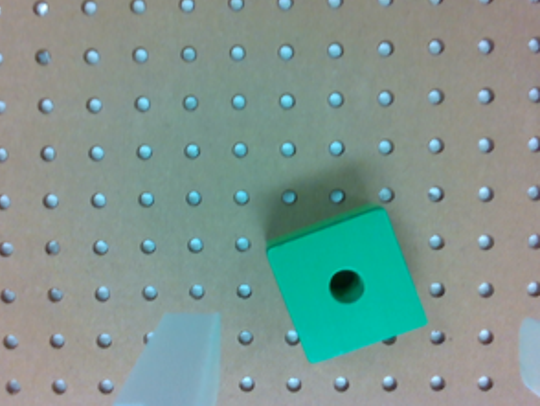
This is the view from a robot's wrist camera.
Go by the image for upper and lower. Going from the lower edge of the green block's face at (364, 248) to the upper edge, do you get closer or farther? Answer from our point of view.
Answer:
Closer.
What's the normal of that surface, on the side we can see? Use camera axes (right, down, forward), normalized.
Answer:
(0.01, 0.10, -1.00)
